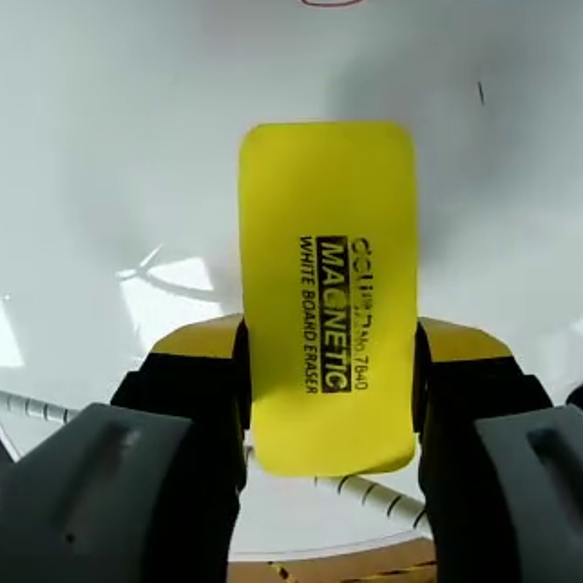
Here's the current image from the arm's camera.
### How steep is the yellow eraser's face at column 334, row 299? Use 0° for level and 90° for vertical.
11 degrees

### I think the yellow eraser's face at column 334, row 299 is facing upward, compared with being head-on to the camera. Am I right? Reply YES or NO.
NO

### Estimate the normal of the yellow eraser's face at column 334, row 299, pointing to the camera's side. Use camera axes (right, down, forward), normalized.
(-0.08, 0.13, -0.99)

